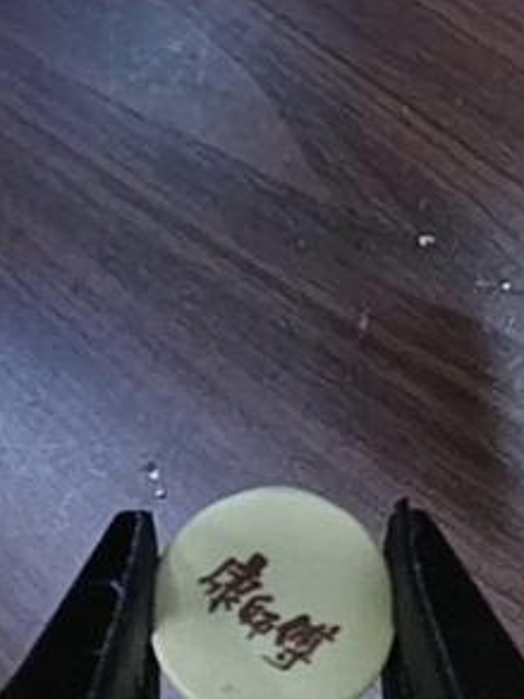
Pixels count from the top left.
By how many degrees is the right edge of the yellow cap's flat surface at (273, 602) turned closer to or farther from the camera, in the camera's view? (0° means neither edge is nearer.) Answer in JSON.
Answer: {"direction": "closer", "degrees": 3}
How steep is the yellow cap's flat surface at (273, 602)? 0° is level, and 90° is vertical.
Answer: 26 degrees
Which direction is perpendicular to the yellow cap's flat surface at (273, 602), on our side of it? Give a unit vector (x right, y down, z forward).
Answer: x=-0.07, y=-0.43, z=-0.90
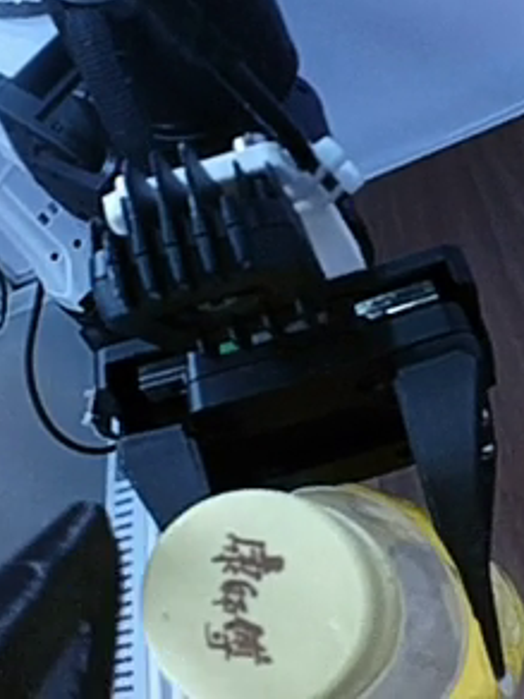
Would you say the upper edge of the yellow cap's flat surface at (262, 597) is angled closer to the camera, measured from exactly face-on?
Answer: no
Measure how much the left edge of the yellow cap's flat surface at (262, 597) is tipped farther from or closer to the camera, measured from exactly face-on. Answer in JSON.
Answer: {"direction": "farther", "degrees": 23}
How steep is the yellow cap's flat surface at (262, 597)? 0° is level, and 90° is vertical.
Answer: 8 degrees
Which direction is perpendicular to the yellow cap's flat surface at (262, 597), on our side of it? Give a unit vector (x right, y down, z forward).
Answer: x=-0.37, y=-0.46, z=-0.81
